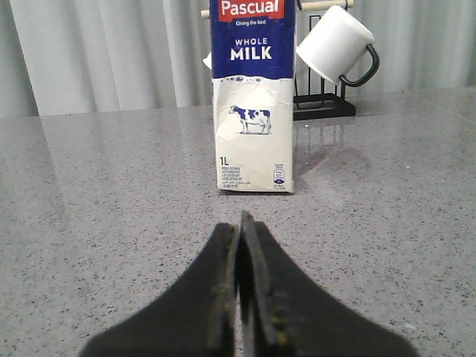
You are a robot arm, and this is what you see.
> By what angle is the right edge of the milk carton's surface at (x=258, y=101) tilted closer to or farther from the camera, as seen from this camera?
closer to the camera by 10 degrees
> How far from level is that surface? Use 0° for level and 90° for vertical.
86 degrees
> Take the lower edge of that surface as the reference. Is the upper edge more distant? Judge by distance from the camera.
no
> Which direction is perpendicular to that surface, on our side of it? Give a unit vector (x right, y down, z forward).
(-0.22, 0.35, -0.91)
